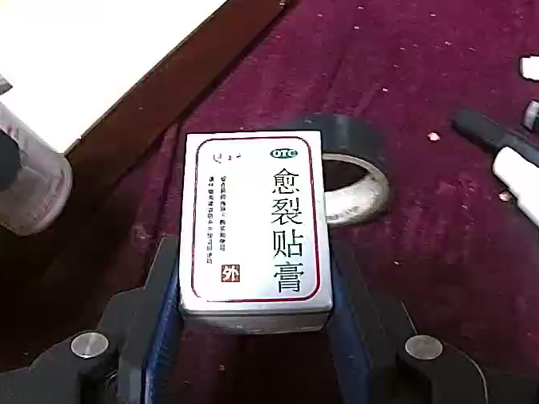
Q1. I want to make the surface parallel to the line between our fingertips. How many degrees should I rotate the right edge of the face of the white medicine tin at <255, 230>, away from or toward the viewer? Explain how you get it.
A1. Normal (right, down, forward): x=-0.03, y=-0.39, z=-0.92
Line between the fingertips: x=1.00, y=0.00, z=0.04
Result: Turn it 4° away from the viewer.

